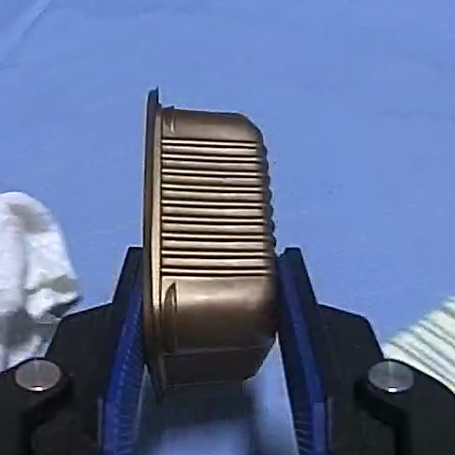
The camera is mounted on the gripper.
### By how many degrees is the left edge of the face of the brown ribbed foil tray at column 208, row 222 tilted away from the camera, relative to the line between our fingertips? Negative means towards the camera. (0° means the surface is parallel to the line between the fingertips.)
-7

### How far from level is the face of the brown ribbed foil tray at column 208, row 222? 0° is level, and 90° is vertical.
19°.

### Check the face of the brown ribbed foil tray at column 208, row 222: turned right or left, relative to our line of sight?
Right.

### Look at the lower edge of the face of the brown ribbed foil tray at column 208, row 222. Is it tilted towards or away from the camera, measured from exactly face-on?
Towards the camera.

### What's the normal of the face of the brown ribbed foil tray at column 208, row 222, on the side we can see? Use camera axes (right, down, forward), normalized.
x=0.16, y=-0.40, z=-0.90

